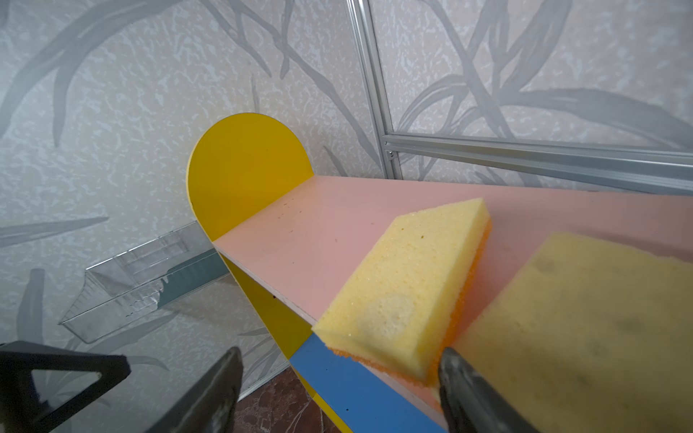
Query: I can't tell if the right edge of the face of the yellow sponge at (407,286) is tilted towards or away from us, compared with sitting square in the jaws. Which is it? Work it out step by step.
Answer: Normal (right, down, forward): (-0.46, -0.83, -0.31)
Line between the fingertips: (1.00, 0.00, 0.05)
Result: Towards.
